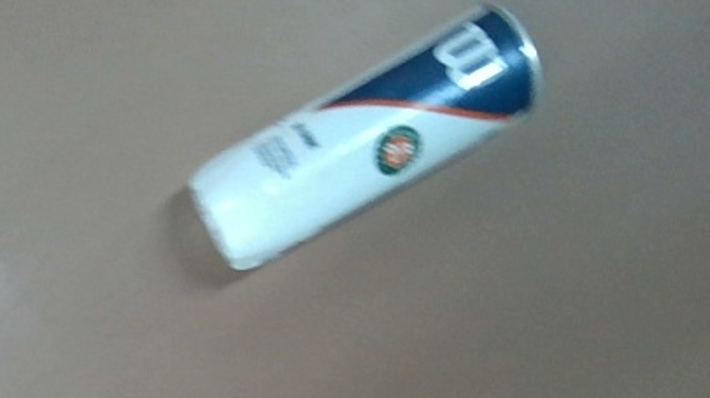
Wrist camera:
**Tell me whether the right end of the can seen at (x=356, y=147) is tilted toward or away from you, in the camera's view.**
Away from me

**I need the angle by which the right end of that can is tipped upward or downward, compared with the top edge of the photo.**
Upward by 30 degrees

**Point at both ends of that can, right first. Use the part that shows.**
(x=533, y=43) and (x=209, y=233)

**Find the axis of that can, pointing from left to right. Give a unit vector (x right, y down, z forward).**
x=0.85, y=-0.46, z=0.25

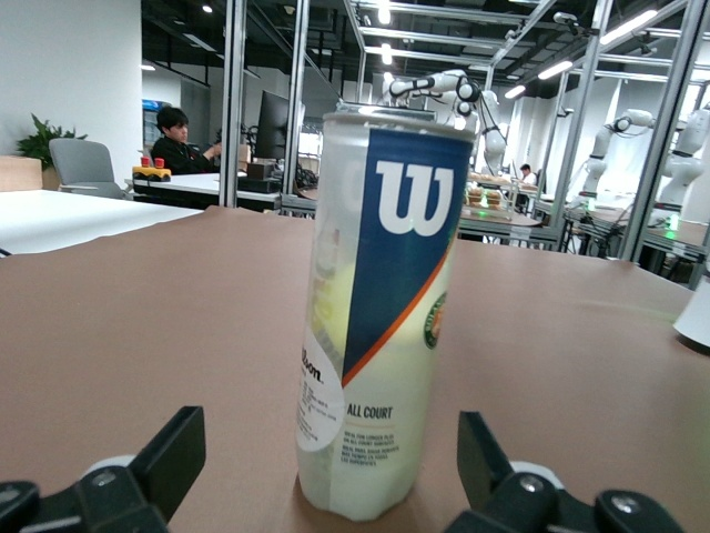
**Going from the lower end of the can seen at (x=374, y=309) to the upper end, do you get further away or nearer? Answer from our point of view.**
Nearer

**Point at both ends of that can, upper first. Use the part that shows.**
(x=395, y=114) and (x=352, y=519)

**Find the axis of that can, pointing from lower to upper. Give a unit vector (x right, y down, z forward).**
x=0.08, y=-0.95, z=-0.30

